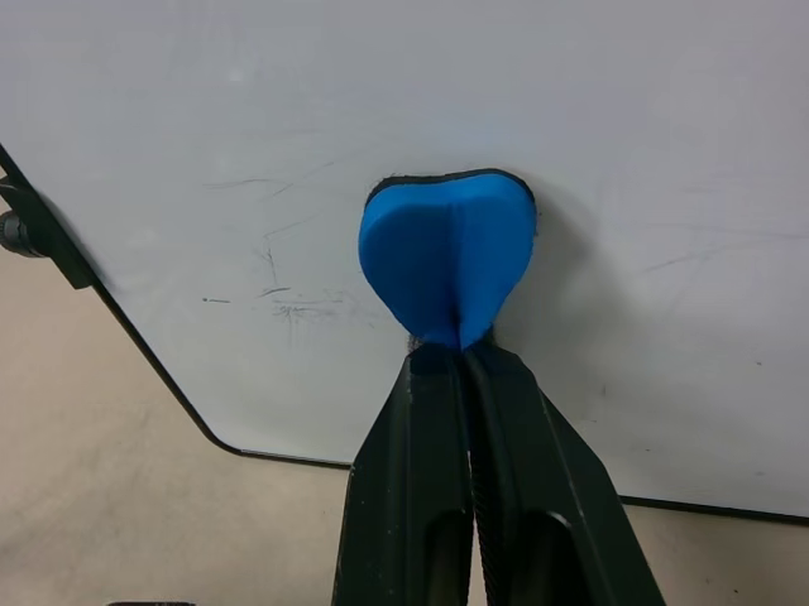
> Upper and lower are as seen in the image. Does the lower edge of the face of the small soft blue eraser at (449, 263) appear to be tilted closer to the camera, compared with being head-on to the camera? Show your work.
Normal (right, down, forward): (-0.07, 0.46, -0.89)
Result: no
